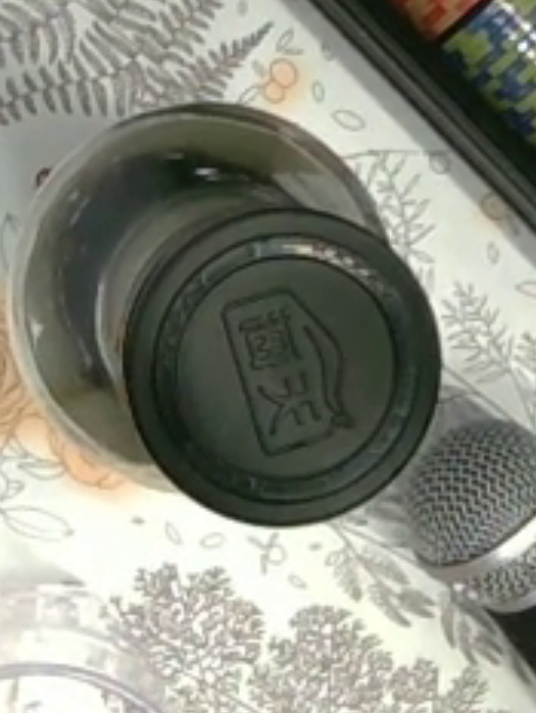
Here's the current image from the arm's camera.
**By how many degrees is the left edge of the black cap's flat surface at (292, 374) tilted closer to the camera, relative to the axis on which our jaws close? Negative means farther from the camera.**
10

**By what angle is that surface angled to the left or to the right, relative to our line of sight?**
to the right by 12°

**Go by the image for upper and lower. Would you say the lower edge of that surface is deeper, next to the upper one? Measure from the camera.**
yes

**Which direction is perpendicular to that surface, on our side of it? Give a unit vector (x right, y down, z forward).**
[0.18, 0.29, -0.94]

